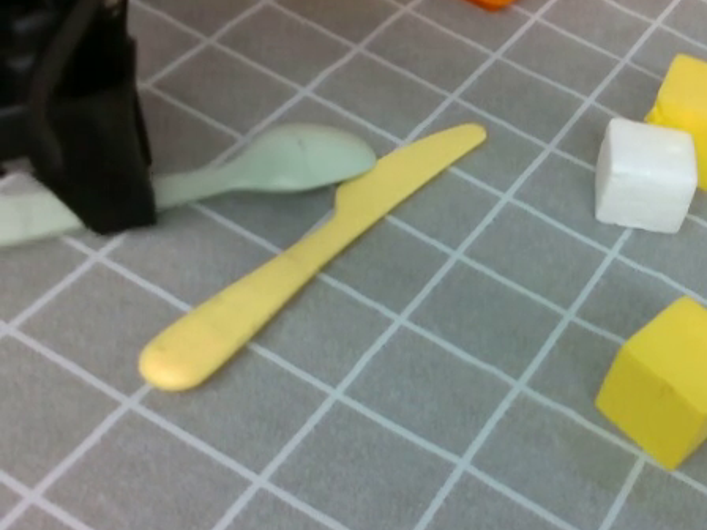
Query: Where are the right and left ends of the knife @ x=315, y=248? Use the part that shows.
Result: x=472, y=114 and x=151, y=385
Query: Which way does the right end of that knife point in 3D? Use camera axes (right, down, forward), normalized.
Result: (0.59, -0.54, 0.60)
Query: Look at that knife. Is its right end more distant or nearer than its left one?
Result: More distant
